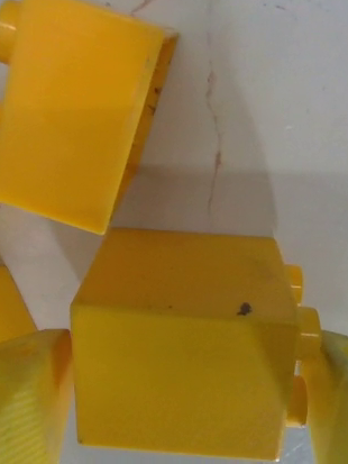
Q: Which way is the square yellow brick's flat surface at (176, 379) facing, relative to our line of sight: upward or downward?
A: Down
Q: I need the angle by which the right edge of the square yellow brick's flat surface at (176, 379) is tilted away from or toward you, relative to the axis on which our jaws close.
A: 2° toward
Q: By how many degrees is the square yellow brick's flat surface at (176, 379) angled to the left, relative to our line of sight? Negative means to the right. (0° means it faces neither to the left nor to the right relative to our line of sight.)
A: 5
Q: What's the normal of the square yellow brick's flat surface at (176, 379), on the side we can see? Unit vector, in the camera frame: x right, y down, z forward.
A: (-0.07, 0.42, -0.91)
